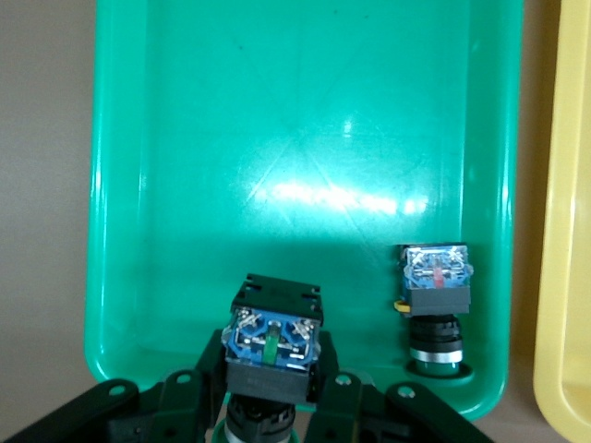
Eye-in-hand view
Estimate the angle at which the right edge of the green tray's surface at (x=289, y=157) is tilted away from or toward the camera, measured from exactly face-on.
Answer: Toward the camera by 6 degrees.
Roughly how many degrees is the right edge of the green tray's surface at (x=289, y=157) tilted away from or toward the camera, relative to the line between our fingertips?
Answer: Toward the camera by 5 degrees.
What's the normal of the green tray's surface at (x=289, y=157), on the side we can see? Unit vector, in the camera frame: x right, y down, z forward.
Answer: [-0.09, 0.00, -1.00]
